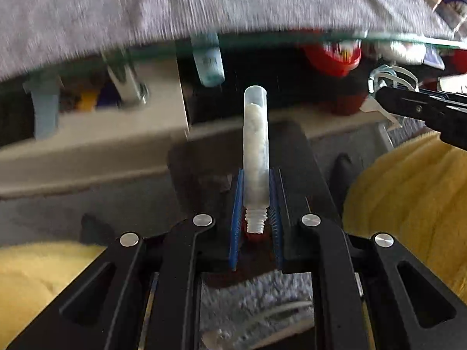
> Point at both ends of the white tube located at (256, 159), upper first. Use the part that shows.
(254, 86) and (257, 233)
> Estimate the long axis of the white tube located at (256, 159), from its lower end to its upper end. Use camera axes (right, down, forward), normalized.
[0.02, -0.97, 0.25]
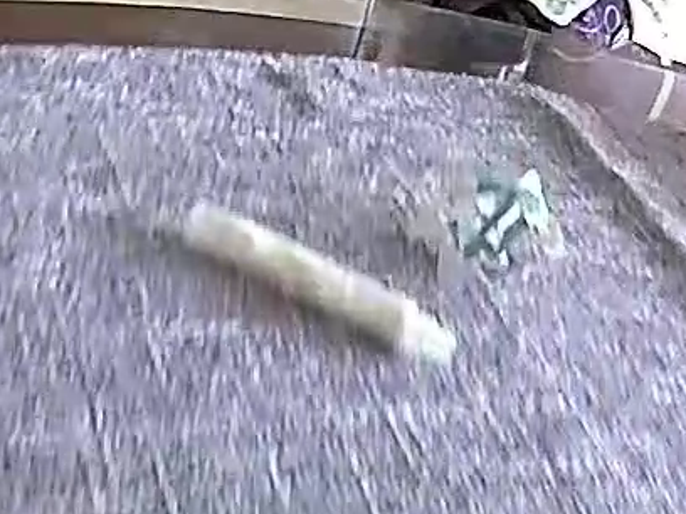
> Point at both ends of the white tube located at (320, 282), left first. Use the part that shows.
(184, 217) and (454, 354)
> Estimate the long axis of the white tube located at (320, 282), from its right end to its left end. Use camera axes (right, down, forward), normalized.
[-0.87, -0.44, 0.23]
